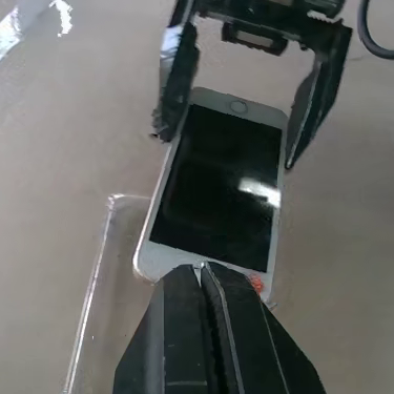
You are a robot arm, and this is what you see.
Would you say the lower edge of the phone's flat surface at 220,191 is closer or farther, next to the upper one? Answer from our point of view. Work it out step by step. Normal (right, down, forward): x=0.17, y=-0.60, z=-0.78
Result: closer
